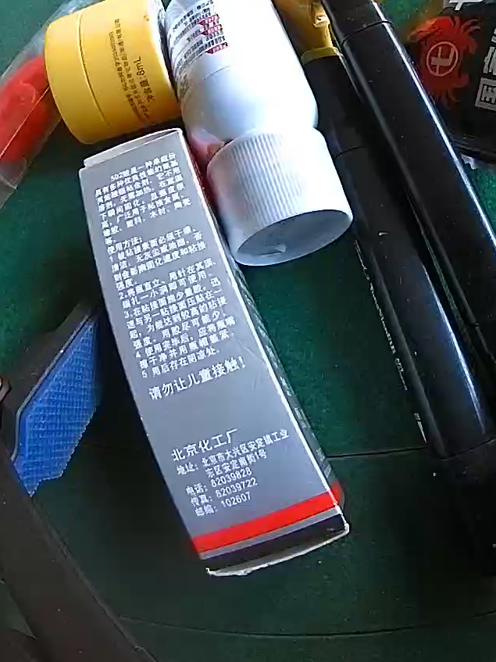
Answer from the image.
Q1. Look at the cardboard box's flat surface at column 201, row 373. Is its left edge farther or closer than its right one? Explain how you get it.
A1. Normal (right, down, forward): [-0.19, -0.21, -0.96]
Result: farther

